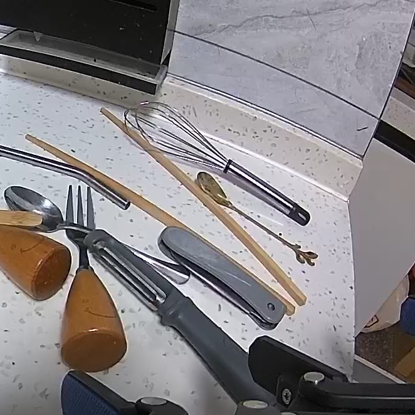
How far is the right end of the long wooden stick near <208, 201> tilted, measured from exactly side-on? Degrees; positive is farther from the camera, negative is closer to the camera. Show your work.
Ends: right <304, 303>; left <101, 108>
Axis, left to right (right, down, forward): x=0.68, y=0.61, z=-0.41
Result: -27
